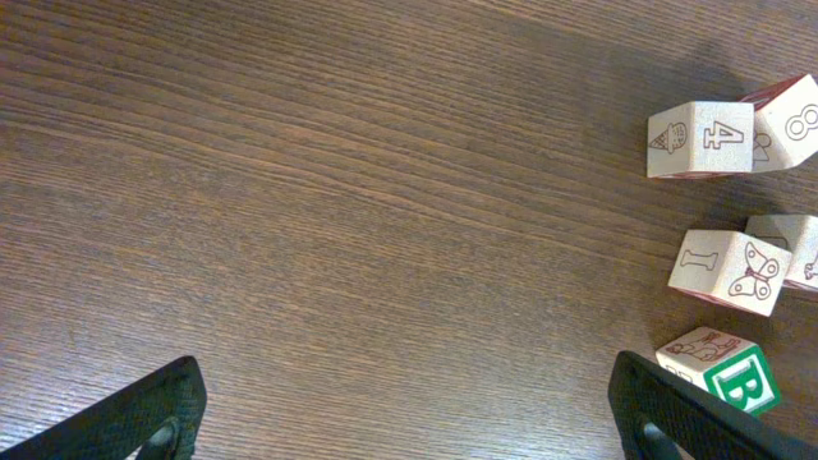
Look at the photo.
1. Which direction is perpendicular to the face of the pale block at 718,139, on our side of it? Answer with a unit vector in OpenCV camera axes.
(0.06, 0.02, -1.00)
